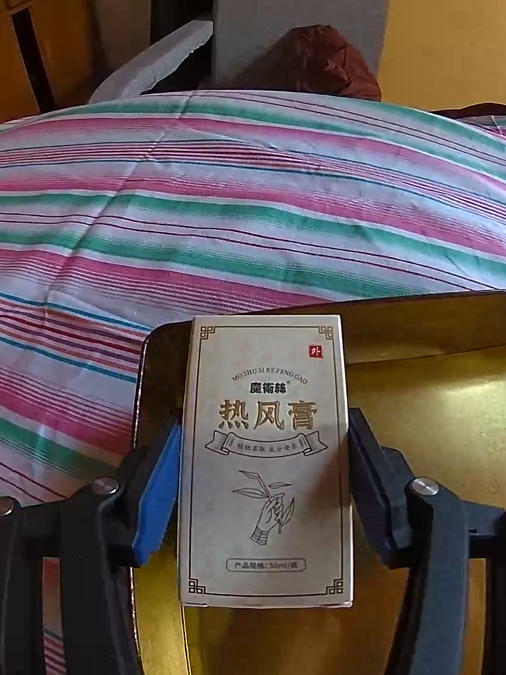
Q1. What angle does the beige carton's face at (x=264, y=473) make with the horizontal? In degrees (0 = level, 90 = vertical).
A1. 4°

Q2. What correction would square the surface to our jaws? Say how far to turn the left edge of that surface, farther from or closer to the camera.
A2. turn it closer to the camera by 5°

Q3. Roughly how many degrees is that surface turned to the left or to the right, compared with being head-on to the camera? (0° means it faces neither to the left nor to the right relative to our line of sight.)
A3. left by 4°

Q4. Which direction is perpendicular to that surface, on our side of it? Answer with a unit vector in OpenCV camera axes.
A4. [-0.10, -0.44, -0.89]

